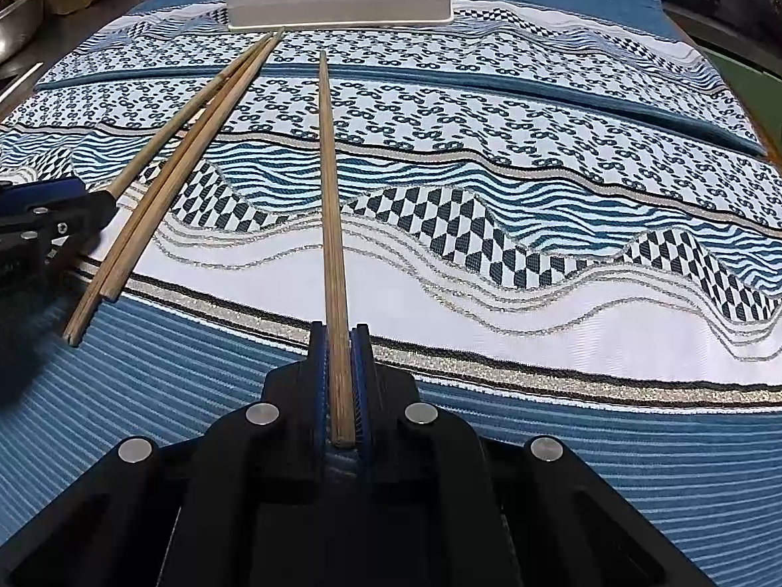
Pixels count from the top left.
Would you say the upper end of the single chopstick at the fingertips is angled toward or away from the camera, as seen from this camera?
away from the camera

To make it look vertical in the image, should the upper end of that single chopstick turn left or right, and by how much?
turn it 3 degrees right

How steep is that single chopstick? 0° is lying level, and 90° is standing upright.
3 degrees

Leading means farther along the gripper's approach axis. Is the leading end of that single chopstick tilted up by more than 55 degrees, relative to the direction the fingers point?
no

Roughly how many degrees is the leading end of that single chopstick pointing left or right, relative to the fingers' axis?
3 degrees left

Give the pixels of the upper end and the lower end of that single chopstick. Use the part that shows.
(321, 51) and (344, 447)

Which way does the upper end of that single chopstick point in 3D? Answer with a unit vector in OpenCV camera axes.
[-0.13, -0.83, 0.54]

